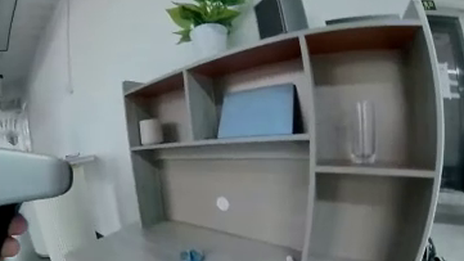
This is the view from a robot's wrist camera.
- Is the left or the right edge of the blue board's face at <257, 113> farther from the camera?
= left
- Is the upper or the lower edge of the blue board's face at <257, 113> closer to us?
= lower
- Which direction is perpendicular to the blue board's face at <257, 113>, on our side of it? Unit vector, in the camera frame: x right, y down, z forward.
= [-0.46, -0.39, -0.80]
